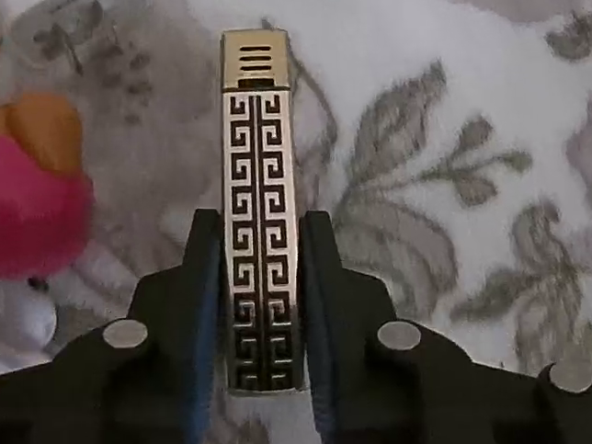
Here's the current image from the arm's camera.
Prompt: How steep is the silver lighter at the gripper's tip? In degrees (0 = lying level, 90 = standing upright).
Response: 2 degrees

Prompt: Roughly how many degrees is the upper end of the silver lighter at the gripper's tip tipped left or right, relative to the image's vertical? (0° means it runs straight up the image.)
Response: left by 2 degrees

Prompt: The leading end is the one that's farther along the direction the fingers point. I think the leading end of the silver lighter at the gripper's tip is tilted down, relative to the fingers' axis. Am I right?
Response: no

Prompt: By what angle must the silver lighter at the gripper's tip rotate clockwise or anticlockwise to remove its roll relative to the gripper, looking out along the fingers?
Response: turn it clockwise by 3 degrees

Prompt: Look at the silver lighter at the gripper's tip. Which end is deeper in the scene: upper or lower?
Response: the upper end

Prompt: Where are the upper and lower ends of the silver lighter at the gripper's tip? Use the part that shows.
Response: column 253, row 28 and column 266, row 394

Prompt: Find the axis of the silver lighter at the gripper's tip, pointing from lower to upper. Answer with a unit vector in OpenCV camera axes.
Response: x=-0.06, y=-0.97, z=0.22

